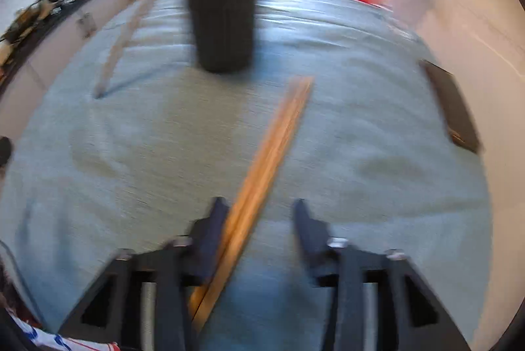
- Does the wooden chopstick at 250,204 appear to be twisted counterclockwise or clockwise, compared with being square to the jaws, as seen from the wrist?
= Clockwise.
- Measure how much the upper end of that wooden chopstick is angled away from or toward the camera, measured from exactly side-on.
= Away by 21 degrees.
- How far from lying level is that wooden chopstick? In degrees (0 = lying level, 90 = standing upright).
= 1 degree.
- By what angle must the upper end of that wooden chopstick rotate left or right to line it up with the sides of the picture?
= Turn it left by 24 degrees.
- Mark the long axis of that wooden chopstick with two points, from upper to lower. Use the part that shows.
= 304,74 and 193,328
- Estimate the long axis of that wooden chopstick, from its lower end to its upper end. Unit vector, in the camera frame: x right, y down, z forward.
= x=0.36, y=-0.86, z=0.36
